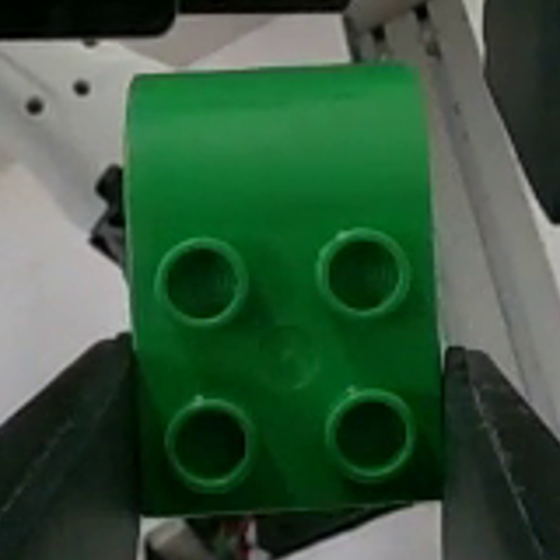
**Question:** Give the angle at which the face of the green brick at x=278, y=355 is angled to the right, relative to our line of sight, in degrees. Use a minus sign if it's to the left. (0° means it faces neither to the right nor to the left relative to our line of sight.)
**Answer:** -1

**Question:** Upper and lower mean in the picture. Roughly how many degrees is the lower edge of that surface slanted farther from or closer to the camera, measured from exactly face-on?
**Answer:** 10 deg farther

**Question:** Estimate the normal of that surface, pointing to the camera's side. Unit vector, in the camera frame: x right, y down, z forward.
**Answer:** x=-0.02, y=0.13, z=-0.99

